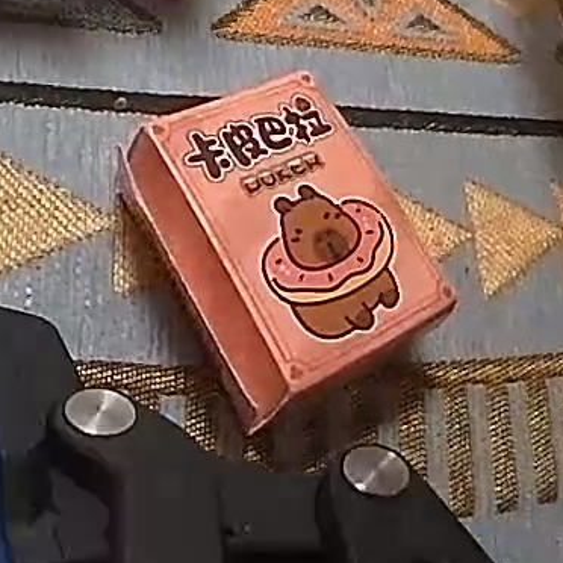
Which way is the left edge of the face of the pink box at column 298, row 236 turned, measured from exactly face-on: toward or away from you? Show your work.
Normal (right, down, forward): (0.36, -0.47, -0.81)
Result: toward me
